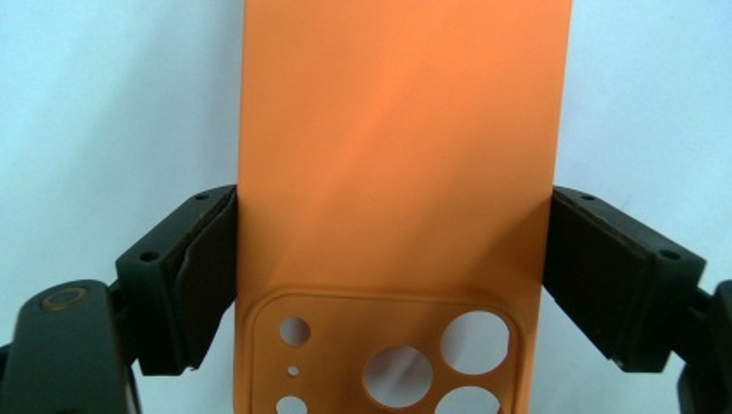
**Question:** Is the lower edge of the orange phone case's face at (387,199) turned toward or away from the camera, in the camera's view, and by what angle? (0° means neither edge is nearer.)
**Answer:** 3° away from the camera

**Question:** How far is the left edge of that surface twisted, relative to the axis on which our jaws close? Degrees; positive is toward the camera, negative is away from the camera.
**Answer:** 1

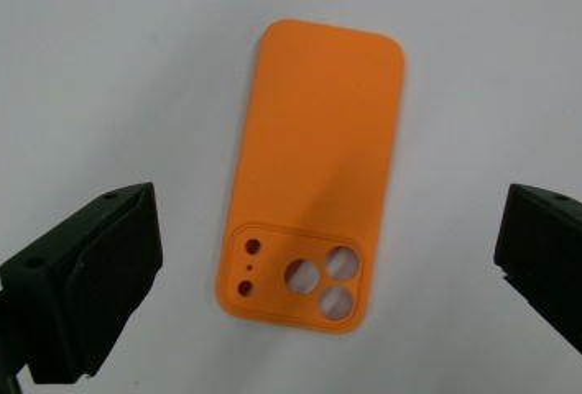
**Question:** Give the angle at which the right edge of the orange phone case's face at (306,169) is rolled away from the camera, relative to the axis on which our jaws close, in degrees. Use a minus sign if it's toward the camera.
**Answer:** 1

